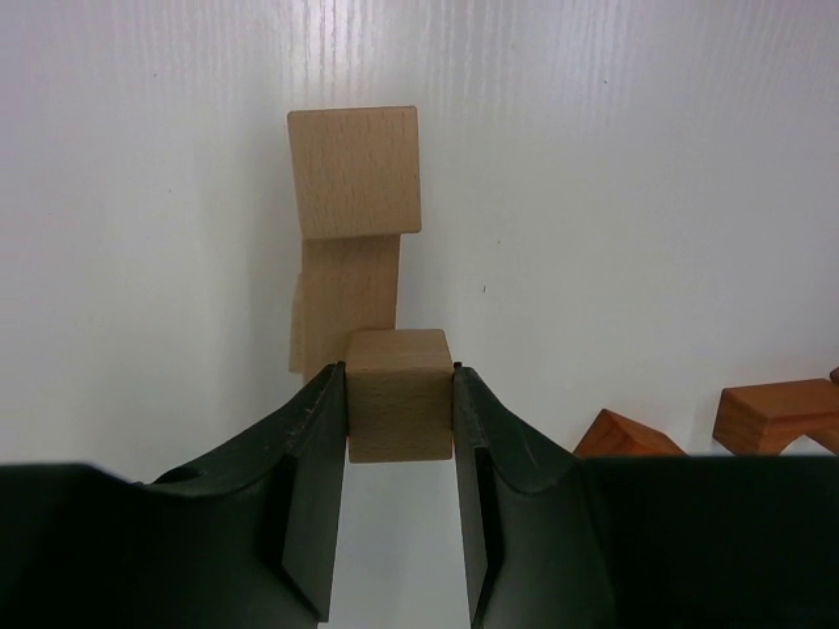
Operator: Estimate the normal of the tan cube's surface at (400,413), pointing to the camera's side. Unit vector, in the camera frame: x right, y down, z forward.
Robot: x=0.06, y=0.38, z=-0.92
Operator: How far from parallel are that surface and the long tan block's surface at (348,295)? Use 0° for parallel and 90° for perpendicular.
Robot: 6°.
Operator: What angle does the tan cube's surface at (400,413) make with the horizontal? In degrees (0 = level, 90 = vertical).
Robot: 5°.
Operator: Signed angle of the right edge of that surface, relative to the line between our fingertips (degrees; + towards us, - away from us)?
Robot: -4
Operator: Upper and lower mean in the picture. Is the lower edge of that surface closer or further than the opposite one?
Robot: Further.
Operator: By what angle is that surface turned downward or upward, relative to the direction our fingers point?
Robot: 28° up.
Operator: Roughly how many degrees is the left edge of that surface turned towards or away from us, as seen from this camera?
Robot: 2° towards.
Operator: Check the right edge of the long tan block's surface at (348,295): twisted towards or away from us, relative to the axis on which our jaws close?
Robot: Away.
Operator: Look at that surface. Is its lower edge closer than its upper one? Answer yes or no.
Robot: No.
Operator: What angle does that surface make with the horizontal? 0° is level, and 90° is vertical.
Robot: 1°.
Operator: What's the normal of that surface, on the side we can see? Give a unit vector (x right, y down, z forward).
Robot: x=0.17, y=0.36, z=-0.92
